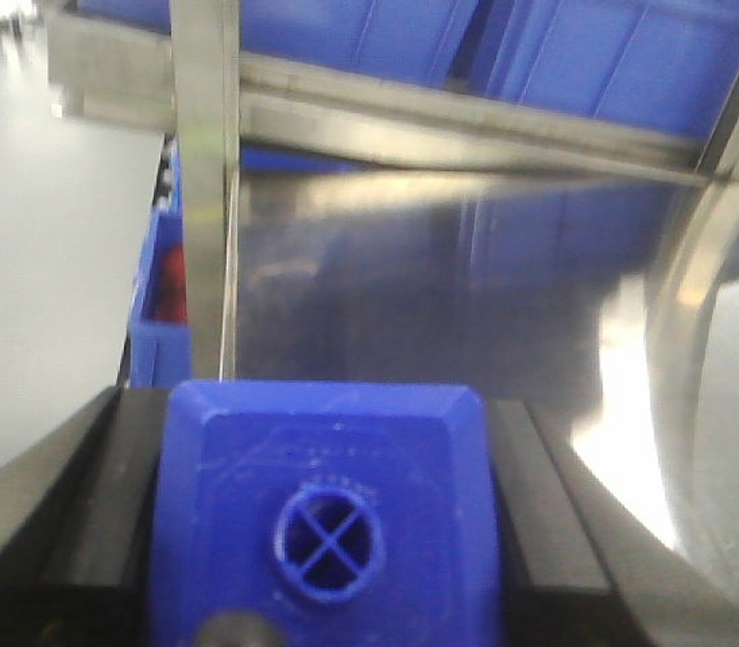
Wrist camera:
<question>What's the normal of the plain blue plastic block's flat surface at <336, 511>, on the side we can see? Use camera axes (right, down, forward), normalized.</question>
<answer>x=0.15, y=-0.32, z=-0.94</answer>
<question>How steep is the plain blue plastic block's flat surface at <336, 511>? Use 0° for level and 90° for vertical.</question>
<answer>34 deg.</answer>
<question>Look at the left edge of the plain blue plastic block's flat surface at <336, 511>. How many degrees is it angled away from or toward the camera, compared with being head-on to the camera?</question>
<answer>6 deg toward the camera.</answer>
